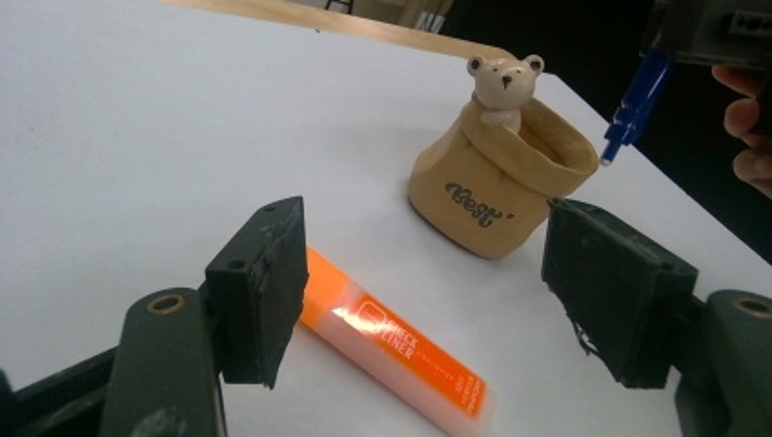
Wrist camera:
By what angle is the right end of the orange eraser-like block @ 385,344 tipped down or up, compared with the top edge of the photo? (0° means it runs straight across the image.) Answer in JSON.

{"direction": "down", "degrees": 39}

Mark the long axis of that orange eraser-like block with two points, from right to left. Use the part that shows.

490,428 and 291,269

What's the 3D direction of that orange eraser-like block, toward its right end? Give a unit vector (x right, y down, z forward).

x=0.79, y=0.61, z=-0.06

